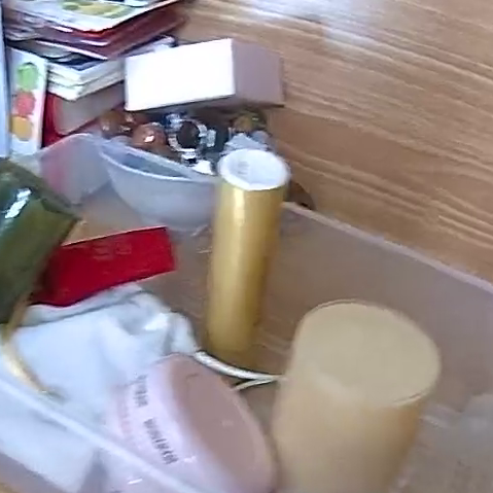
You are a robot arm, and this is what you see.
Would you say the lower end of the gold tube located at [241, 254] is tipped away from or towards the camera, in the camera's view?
Away.
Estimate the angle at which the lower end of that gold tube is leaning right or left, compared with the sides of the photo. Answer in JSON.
{"direction": "left", "degrees": 8}
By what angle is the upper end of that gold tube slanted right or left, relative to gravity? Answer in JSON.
{"direction": "left", "degrees": 1}
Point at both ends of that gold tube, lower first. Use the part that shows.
[227, 362] and [255, 147]
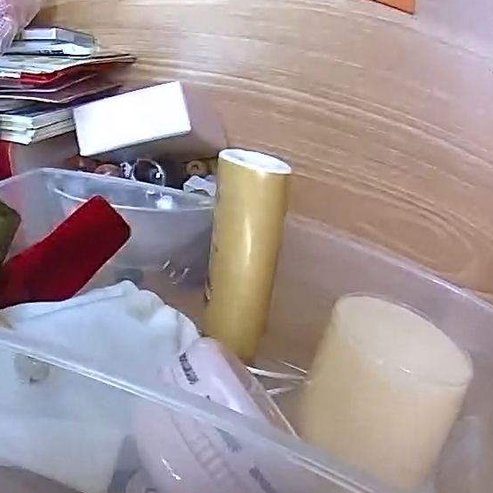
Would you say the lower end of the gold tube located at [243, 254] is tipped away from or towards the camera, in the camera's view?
Away.
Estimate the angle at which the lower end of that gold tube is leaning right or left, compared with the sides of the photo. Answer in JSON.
{"direction": "left", "degrees": 7}
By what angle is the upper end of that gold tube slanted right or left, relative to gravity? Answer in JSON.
{"direction": "left", "degrees": 2}
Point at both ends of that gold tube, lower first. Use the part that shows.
[227, 358] and [254, 151]
